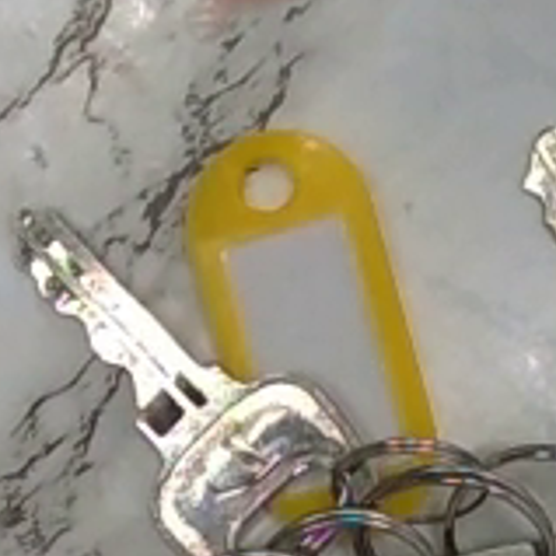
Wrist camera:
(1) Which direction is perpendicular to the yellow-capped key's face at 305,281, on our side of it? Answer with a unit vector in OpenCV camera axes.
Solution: [-0.01, -0.11, -0.99]
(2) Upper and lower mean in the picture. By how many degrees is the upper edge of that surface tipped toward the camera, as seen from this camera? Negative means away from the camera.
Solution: -6
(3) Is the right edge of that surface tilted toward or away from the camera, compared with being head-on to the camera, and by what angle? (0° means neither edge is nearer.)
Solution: 1° away from the camera
